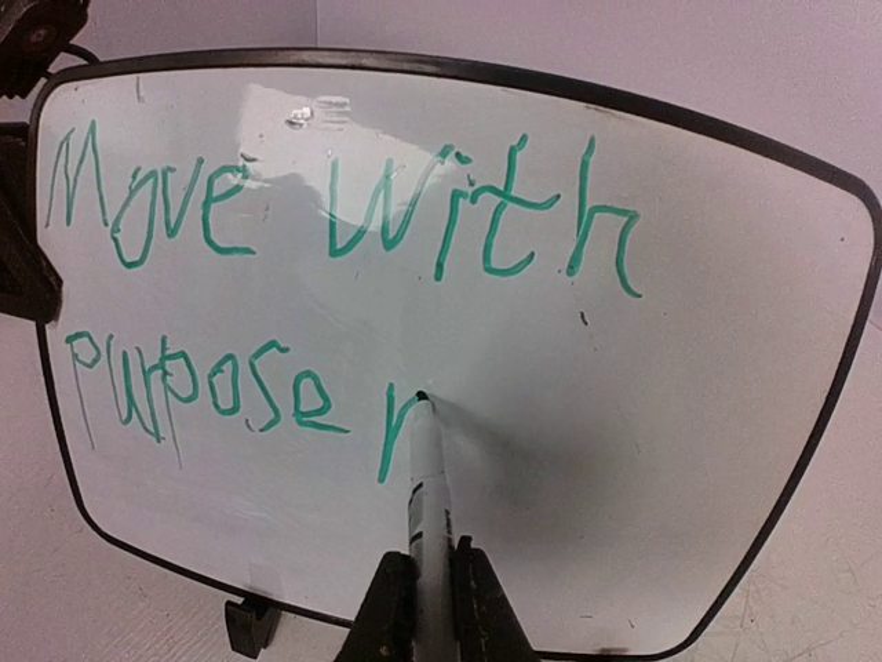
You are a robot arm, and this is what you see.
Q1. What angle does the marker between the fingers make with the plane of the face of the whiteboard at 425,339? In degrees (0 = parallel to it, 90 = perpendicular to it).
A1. 77°

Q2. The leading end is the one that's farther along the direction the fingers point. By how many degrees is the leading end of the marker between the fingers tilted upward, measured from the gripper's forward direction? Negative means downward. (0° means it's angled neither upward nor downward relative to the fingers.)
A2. 2

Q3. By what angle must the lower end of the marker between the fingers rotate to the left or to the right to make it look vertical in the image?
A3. Turn it 3° to the left

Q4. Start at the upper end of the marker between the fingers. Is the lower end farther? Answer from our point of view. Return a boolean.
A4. False

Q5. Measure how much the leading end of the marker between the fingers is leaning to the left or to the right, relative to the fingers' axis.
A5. 2° to the left

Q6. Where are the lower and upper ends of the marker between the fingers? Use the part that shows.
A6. 437,661 and 424,392

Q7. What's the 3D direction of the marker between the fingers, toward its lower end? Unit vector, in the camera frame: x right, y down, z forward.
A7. [0.06, 0.47, -0.88]

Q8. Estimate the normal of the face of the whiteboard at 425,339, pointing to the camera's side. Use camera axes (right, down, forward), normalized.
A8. [-0.10, 0.31, -0.95]

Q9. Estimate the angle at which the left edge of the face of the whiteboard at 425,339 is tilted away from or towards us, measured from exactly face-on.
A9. 8° away from us

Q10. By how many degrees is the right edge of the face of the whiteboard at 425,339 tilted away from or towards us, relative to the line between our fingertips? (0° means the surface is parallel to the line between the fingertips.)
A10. 7° towards us

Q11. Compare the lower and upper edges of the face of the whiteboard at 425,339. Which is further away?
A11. The lower edge

